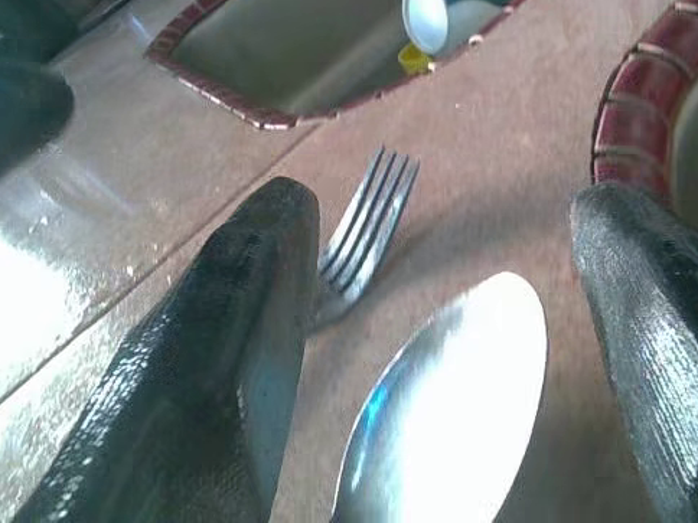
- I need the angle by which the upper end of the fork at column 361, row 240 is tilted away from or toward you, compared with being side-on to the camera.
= away by 23°
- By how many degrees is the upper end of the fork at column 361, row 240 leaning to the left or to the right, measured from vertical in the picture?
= right by 24°
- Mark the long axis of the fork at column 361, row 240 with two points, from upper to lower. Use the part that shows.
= column 400, row 152 and column 319, row 332
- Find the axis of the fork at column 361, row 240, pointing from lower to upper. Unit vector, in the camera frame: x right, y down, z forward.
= [0.38, -0.86, 0.35]
